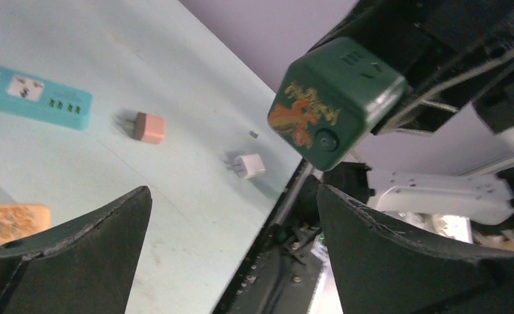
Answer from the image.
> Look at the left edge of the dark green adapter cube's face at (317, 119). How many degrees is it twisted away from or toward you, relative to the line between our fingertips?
away from me by 42 degrees
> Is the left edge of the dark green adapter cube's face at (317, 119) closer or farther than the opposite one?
farther
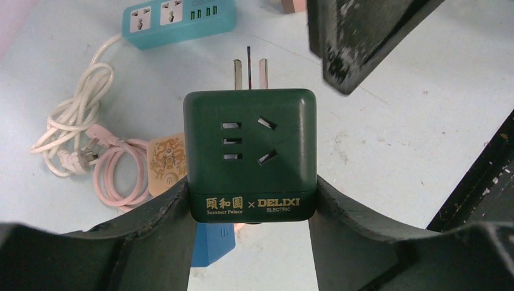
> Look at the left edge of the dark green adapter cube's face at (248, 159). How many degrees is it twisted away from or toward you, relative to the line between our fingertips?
away from me by 1 degree
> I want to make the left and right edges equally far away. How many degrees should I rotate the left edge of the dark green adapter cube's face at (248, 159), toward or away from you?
turn it toward me by 3 degrees
